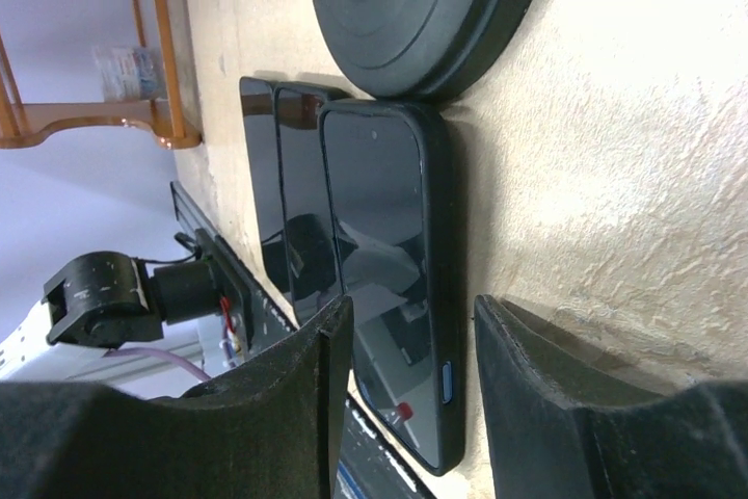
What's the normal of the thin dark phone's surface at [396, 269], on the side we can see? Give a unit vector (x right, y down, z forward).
(-0.86, 0.25, -0.44)

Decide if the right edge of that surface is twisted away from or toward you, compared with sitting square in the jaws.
toward

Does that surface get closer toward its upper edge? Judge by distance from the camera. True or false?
true

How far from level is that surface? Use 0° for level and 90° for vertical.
4 degrees

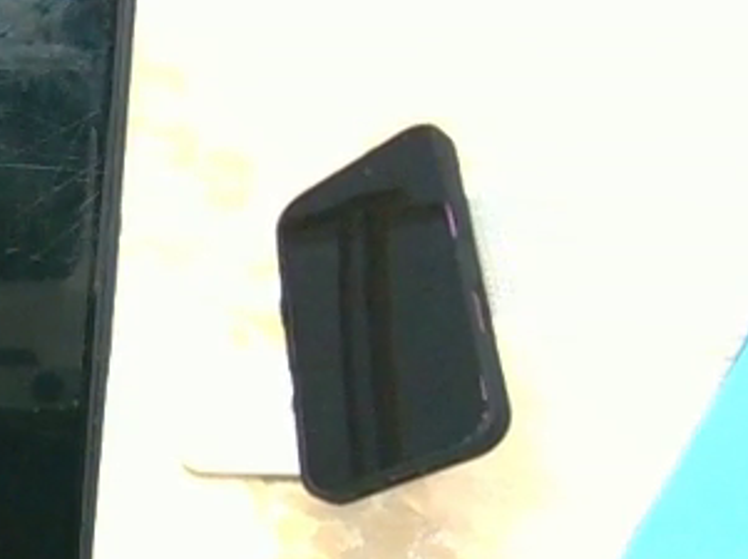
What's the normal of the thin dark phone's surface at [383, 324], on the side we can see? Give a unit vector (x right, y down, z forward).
(-0.54, -0.43, -0.72)

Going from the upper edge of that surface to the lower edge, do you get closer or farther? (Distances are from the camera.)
closer

